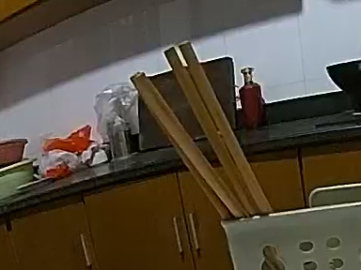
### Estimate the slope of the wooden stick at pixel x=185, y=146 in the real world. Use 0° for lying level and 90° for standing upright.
63°

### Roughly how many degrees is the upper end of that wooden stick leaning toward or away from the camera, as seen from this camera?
Toward by 13°

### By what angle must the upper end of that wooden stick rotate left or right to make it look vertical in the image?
Turn it right by 34°

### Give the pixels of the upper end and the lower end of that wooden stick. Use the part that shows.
x=136, y=72 and x=236, y=220

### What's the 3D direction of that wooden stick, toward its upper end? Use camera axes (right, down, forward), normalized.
(-0.56, -0.80, -0.21)

